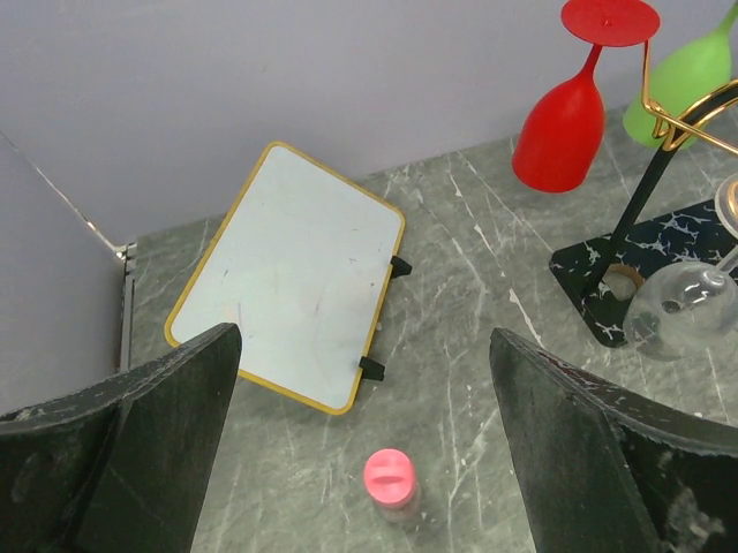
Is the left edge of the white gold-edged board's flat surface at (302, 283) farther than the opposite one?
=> No.
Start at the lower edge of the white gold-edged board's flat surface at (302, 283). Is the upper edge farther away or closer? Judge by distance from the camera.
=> Farther away.
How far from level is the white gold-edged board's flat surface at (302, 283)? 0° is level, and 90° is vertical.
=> 35 deg.
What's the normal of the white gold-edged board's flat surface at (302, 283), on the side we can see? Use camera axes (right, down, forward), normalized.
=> [0.46, -0.38, -0.80]
